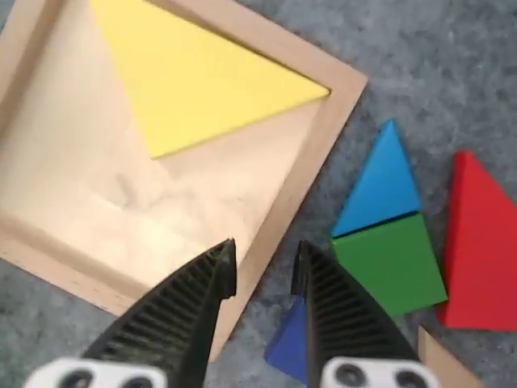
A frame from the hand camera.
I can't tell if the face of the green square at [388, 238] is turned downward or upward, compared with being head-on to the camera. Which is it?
down

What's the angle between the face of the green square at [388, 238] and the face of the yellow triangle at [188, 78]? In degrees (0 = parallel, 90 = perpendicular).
10 deg

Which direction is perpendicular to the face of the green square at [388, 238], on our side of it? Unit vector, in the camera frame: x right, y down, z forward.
(-0.05, 0.15, -0.99)

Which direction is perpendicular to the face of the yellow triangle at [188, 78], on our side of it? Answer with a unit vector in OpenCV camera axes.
(-0.03, -0.01, -1.00)

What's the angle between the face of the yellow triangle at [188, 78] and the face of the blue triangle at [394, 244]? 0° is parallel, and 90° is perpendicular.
10 deg

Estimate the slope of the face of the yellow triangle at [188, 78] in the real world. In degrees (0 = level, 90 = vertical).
6 deg

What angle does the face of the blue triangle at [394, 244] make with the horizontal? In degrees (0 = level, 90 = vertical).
5 deg

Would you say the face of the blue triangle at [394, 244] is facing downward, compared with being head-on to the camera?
yep

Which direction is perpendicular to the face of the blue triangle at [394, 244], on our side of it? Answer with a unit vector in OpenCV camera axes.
(-0.05, 0.16, -0.99)

